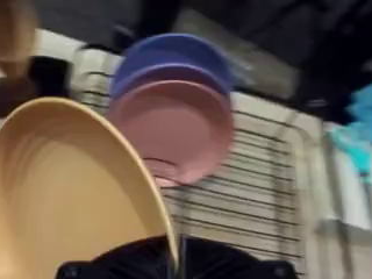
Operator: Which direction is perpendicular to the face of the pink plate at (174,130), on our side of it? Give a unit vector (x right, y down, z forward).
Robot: x=0.10, y=0.55, z=-0.83
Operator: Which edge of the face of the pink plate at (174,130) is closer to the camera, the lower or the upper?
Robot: the upper edge
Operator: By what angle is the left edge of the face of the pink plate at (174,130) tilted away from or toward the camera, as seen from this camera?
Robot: toward the camera by 6°
